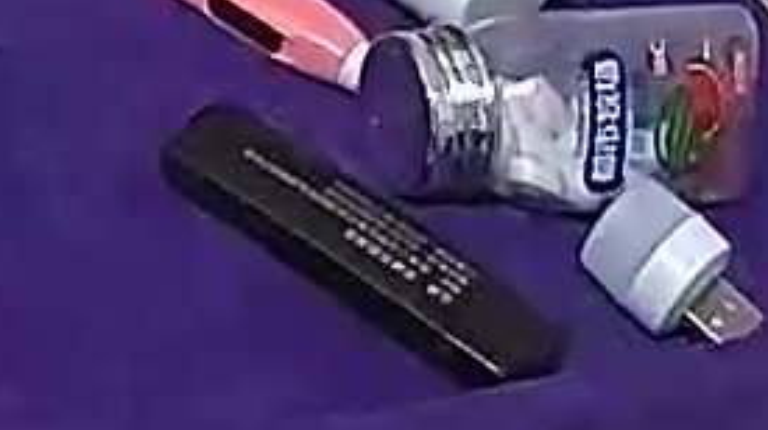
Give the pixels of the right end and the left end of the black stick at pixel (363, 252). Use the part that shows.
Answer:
(543, 383) and (179, 126)
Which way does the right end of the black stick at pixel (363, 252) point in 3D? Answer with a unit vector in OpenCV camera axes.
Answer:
[0.81, 0.54, -0.24]
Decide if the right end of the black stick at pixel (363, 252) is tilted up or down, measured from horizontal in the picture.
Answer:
down
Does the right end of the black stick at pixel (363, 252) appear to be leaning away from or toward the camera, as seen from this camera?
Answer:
toward the camera
